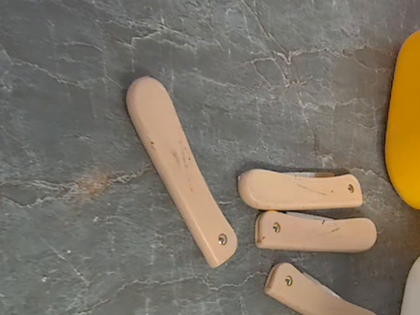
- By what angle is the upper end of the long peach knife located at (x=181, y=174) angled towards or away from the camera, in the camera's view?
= 7° towards.
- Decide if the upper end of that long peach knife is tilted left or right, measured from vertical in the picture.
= Left.
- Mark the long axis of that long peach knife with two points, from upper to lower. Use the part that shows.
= (x=134, y=80) and (x=225, y=262)
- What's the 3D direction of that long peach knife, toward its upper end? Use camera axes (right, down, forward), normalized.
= (-0.44, -0.89, -0.11)
